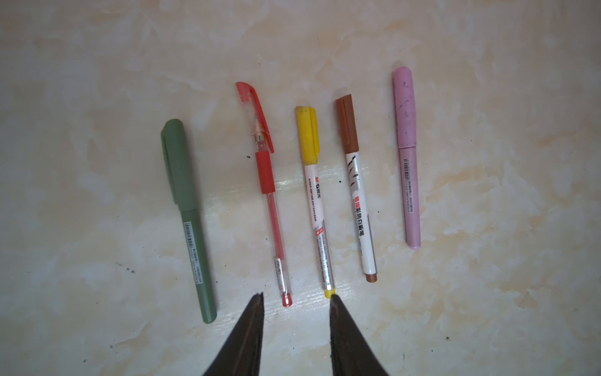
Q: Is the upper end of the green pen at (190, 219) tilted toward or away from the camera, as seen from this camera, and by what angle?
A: 10° toward
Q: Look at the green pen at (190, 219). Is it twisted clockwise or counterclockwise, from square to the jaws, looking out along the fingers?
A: Counterclockwise
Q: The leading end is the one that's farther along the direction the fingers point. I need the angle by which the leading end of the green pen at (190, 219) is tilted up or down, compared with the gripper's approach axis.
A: 69° up
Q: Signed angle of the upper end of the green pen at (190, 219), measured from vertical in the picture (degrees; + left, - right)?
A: 12
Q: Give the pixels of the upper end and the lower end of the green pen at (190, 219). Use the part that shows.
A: (170, 119) and (211, 322)
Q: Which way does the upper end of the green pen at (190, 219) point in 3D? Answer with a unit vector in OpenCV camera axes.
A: (-0.16, -0.98, -0.12)
